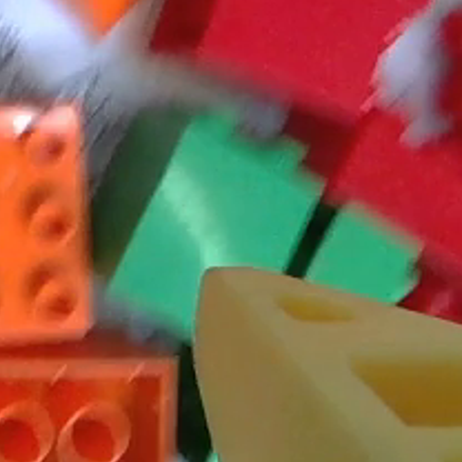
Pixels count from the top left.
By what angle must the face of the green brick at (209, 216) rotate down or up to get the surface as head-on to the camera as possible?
turn it 10° up
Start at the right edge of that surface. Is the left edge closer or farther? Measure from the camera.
closer
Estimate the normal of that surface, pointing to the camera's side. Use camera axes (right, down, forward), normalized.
(0.41, 0.17, -0.90)
